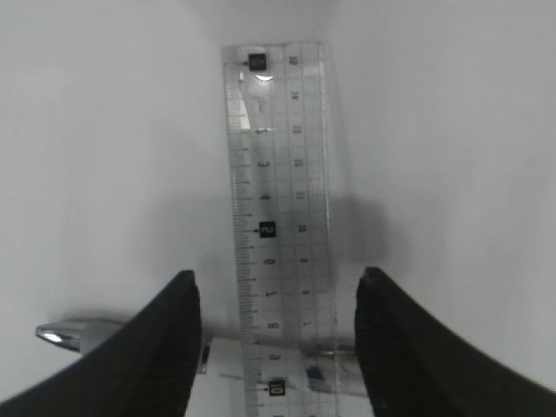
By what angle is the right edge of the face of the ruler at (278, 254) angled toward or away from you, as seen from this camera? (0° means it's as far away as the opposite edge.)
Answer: 0°
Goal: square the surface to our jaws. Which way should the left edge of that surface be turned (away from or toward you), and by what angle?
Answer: turn it toward me by 1°
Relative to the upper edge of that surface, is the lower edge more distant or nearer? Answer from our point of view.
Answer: more distant
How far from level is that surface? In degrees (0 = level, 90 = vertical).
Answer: 6°
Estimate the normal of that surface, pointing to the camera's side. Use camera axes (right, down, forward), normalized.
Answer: [0.00, 0.12, -0.99]
